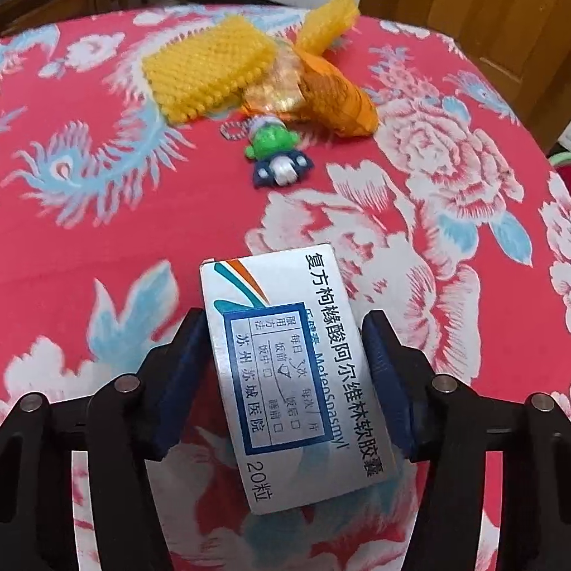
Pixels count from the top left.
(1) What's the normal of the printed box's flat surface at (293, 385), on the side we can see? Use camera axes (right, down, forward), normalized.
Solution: (0.10, -0.32, -0.94)
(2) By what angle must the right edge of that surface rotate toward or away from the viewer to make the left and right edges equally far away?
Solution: turn it toward the viewer by 7 deg
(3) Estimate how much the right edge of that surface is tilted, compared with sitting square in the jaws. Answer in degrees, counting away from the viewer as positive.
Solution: 5
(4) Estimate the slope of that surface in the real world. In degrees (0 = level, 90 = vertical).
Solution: 6 deg
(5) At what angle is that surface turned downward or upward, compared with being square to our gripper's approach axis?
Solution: up by 44 deg
